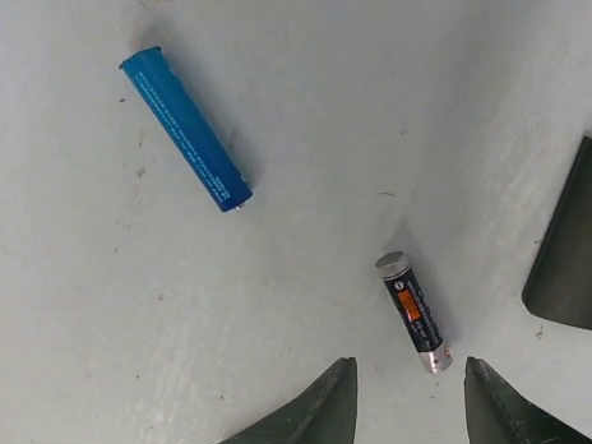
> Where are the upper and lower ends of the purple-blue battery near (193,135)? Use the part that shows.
(138,53) and (241,206)
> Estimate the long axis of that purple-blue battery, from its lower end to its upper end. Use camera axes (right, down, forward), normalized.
x=-0.52, y=-0.84, z=-0.17
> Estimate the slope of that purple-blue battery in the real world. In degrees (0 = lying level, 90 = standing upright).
1°
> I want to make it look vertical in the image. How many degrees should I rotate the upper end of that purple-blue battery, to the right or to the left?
Turn it to the right by 34°
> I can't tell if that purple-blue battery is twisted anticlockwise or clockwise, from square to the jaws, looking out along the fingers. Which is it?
Anticlockwise
